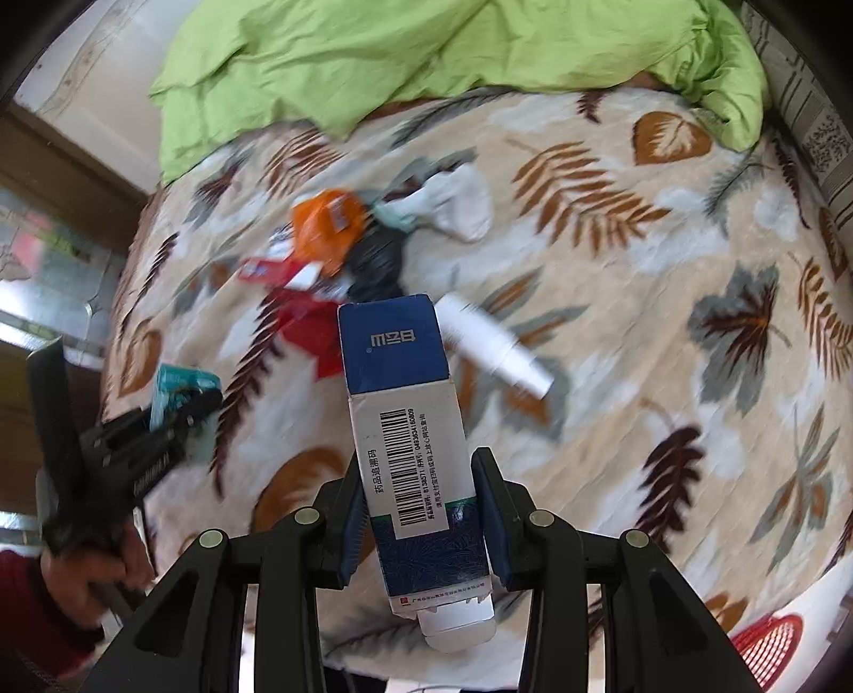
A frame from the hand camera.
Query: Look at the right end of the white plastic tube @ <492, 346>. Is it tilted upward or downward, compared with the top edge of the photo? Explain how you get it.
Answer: Ends: right <548, 391>; left <435, 302>
Result: Down
